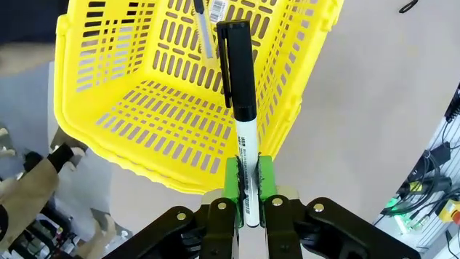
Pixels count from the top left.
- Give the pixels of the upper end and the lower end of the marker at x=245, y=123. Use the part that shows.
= x=233, y=20 and x=256, y=226
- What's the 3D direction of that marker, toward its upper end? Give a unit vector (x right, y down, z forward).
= x=-0.12, y=-0.89, z=-0.44
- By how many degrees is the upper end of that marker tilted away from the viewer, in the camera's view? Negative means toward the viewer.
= -30
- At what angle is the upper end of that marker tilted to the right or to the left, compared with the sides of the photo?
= Left by 6 degrees.
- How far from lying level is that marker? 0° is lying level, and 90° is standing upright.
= 1 degree.
